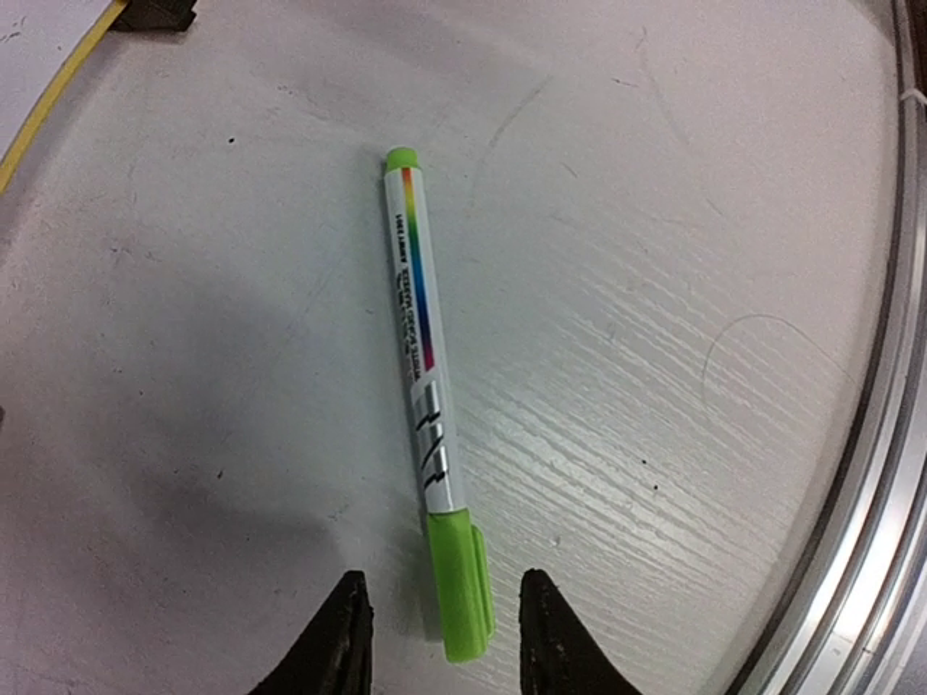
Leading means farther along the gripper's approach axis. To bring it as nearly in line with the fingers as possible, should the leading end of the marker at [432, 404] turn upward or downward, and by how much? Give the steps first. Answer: Ends: upper [395, 149]; lower [473, 659]
Axis, lower to upper (right, down, forward): (-0.16, -0.98, 0.15)
Fingers: (-0.02, -0.45, 0.90)
Result: turn it 55 degrees down
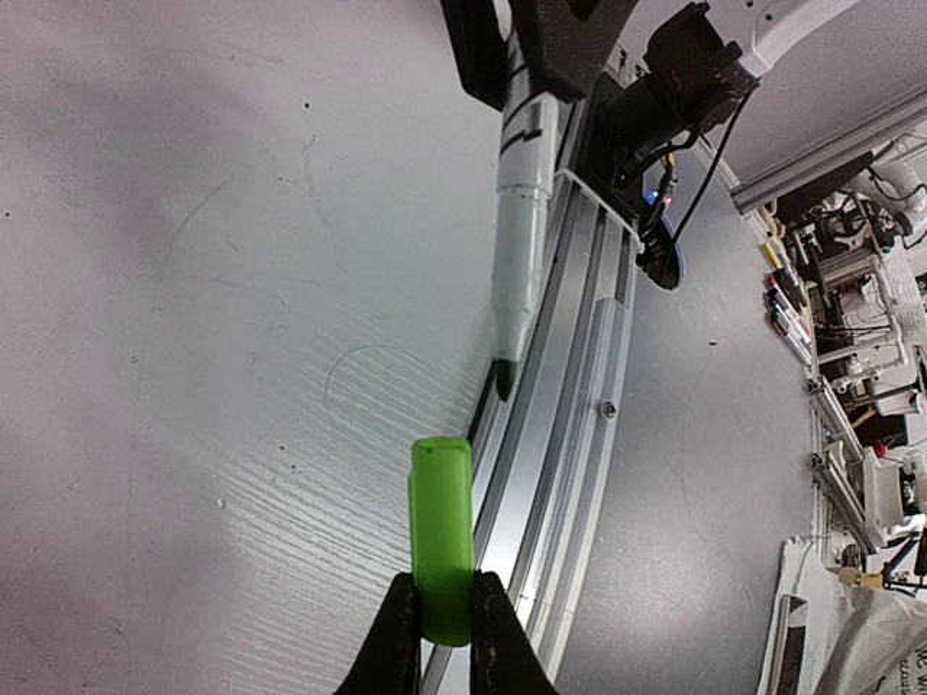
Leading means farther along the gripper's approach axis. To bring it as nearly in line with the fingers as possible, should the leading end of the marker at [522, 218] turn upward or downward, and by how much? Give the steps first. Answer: Ends: upper [530, 34]; lower [508, 400]
Axis, lower to upper (right, down, forward): (0.08, -1.00, -0.06)
Fingers: (-0.02, -0.45, 0.90)
Result: turn it 67 degrees down
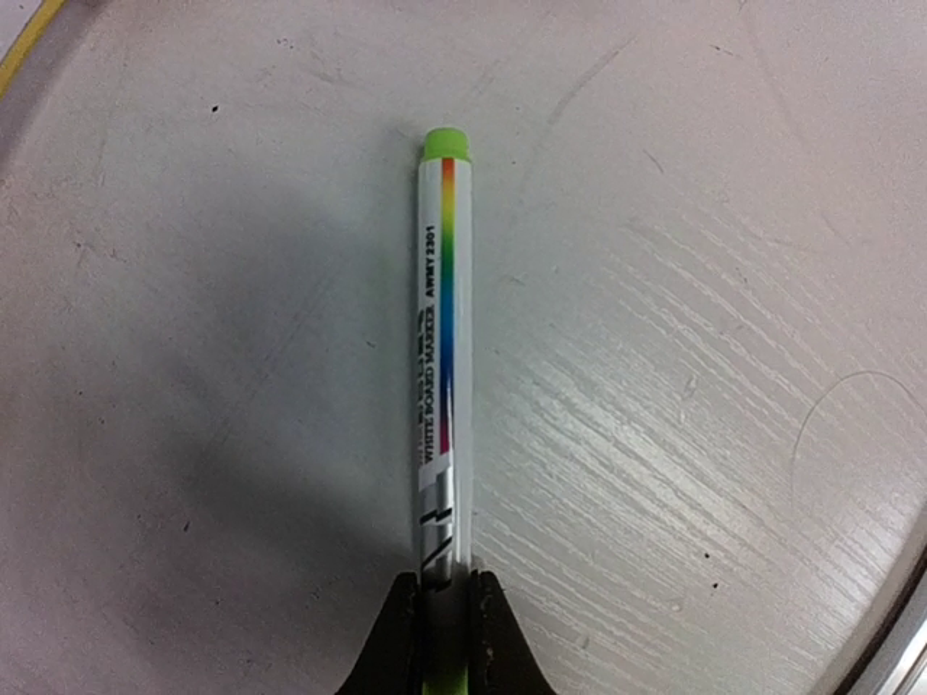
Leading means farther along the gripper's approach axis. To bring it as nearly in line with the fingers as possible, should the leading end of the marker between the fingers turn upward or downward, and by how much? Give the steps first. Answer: Ends: upper [444, 128]; lower [448, 694]
Axis, lower to upper (right, down, forward): (-0.01, -0.99, 0.10)
Fingers: (-0.02, -0.45, 0.90)
Result: turn it 58 degrees down
